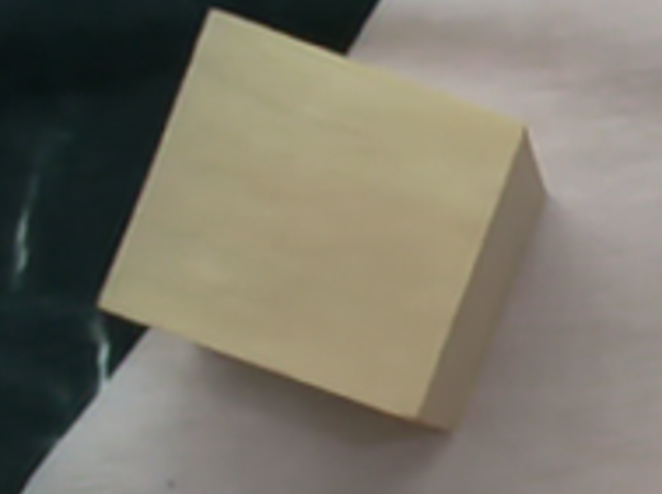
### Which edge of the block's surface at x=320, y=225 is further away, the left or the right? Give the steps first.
Normal (right, down, forward): (-0.18, -0.18, -0.97)
Result: the left edge

